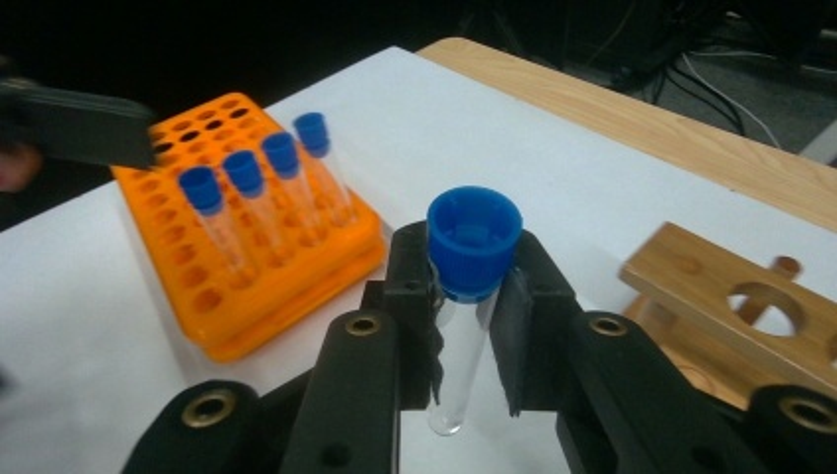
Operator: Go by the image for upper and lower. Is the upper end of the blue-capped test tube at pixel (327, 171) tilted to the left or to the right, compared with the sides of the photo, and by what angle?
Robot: left by 20 degrees
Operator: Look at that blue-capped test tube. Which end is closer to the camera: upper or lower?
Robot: upper
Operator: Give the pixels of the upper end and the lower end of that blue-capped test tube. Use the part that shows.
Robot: (306, 114) and (346, 224)
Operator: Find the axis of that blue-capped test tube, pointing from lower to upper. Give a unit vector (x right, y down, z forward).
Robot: x=-0.11, y=-0.64, z=-0.76
